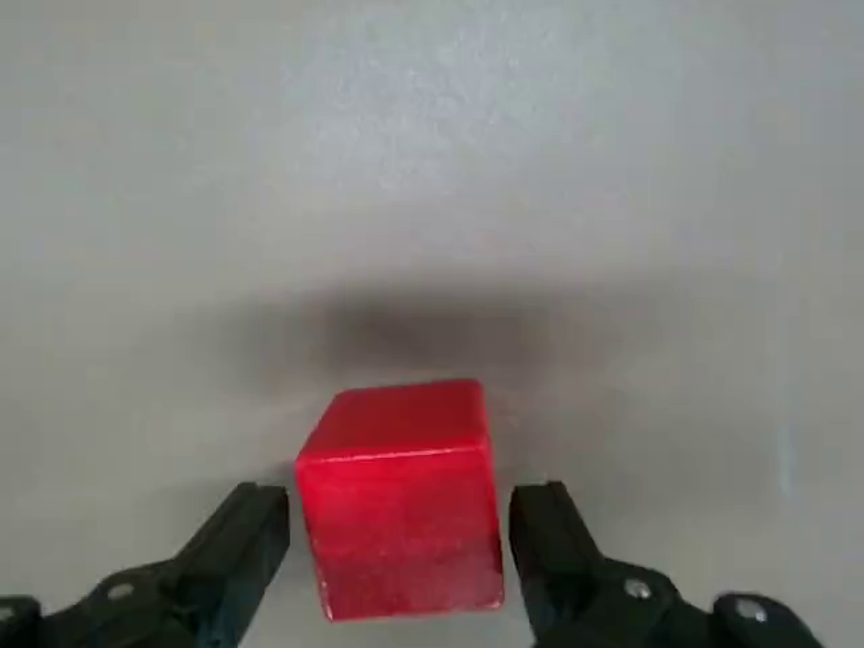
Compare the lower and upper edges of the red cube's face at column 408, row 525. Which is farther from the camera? lower
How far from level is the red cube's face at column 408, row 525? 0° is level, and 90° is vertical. 1 degree
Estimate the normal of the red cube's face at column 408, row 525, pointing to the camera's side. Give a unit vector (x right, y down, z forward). [-0.02, 0.20, -0.98]
